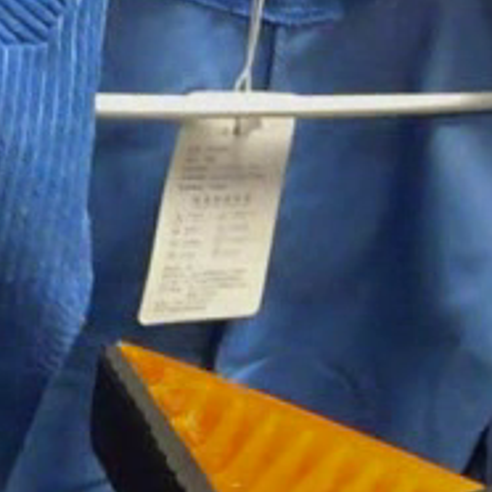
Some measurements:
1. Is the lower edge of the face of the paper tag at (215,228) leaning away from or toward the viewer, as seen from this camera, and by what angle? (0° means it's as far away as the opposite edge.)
26° away from the viewer
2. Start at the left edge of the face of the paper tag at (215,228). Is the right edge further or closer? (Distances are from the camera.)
further
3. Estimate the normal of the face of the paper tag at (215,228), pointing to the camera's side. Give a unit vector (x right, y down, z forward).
x=0.46, y=0.42, z=-0.78
